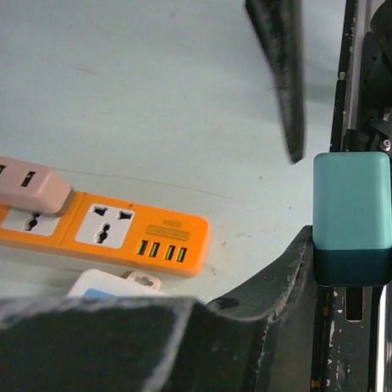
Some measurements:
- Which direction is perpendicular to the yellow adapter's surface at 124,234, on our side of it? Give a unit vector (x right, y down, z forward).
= [-0.06, -0.37, -0.93]
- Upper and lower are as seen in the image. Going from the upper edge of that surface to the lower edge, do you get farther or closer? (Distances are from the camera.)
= Closer
